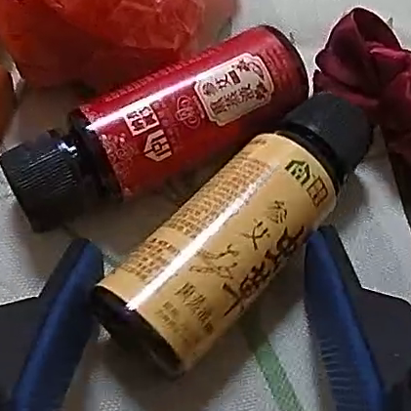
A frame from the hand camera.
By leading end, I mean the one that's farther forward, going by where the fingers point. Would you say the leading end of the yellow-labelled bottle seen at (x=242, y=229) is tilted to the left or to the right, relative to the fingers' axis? to the right
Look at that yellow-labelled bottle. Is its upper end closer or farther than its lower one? farther
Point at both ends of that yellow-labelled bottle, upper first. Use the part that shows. (x=355, y=107) and (x=125, y=347)
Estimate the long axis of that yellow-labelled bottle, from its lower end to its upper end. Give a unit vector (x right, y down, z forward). [0.65, -0.64, 0.40]
